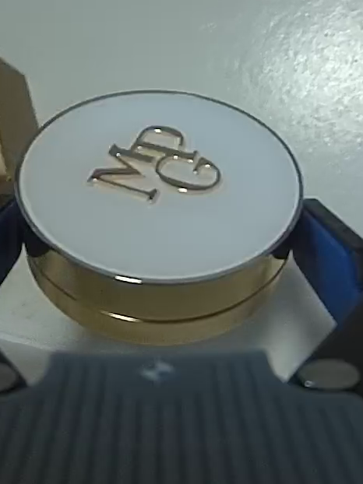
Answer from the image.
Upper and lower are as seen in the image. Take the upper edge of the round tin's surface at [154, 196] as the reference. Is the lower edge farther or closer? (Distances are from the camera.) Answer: Closer
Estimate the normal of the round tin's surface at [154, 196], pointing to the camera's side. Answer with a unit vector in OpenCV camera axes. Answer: x=0.02, y=-0.55, z=-0.83
